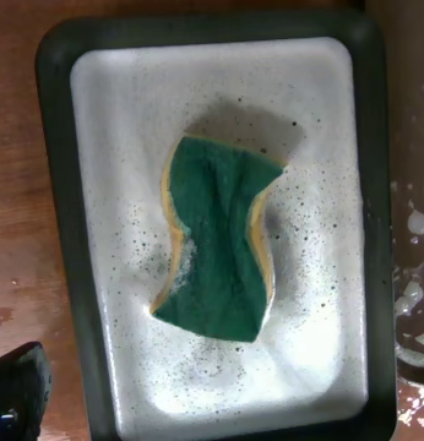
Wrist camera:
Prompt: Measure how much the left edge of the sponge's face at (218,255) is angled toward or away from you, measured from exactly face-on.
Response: away by 4 degrees

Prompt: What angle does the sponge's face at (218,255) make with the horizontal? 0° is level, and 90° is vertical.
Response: 5 degrees

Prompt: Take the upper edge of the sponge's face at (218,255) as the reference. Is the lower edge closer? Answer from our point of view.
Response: no

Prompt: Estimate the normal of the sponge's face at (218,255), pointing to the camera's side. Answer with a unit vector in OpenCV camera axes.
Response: [-0.09, 0.08, -0.99]

